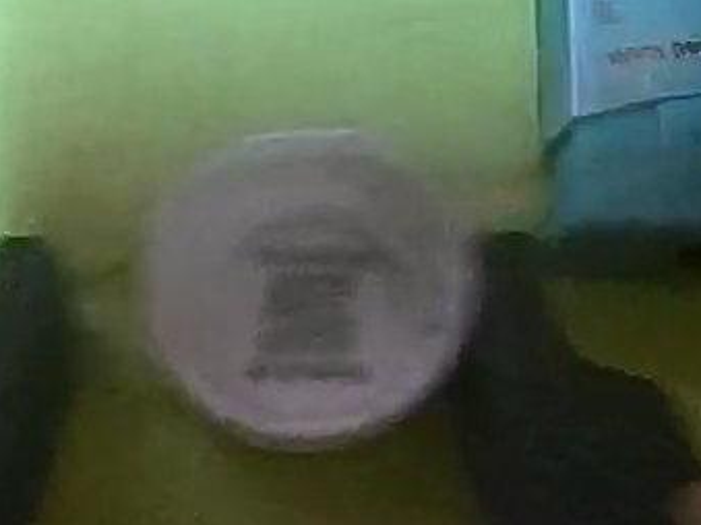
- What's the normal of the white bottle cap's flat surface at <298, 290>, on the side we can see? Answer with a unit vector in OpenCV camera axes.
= [-0.01, -0.30, -0.95]
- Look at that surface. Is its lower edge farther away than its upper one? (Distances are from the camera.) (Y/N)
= N
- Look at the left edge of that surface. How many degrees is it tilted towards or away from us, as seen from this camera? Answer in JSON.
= {"direction": "away", "degrees": 3}
